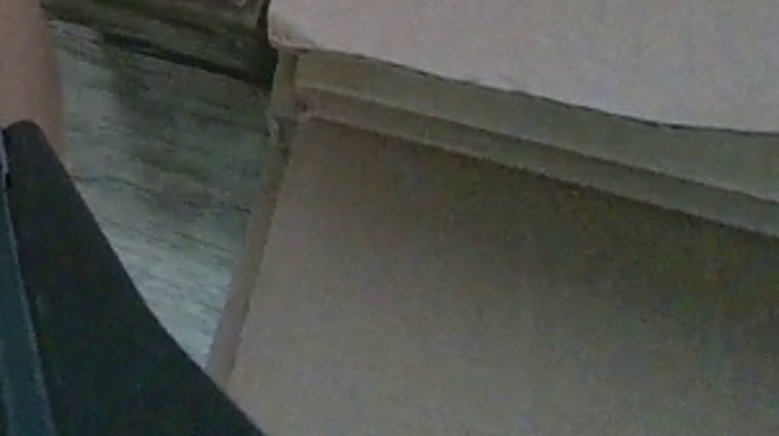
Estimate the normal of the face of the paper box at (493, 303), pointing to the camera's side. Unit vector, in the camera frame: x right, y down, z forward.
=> (0.12, -0.51, -0.85)
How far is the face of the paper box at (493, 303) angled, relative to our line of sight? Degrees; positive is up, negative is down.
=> 28
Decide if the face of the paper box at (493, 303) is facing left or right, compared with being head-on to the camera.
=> Right.
